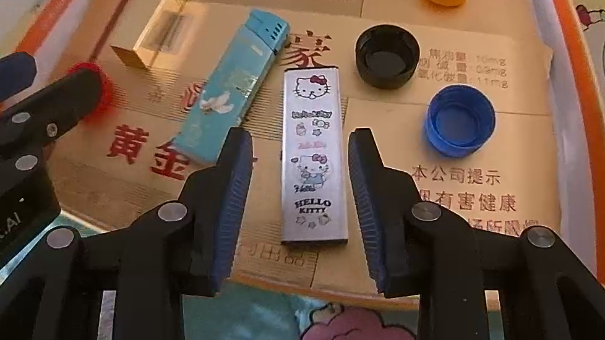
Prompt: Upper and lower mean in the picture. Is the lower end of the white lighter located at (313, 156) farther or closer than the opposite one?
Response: closer

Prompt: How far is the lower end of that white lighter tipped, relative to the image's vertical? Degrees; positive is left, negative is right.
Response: -3

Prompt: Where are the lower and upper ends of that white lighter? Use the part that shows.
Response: (317, 244) and (308, 67)

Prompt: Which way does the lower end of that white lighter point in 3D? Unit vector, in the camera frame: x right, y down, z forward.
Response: (0.03, 0.95, -0.32)

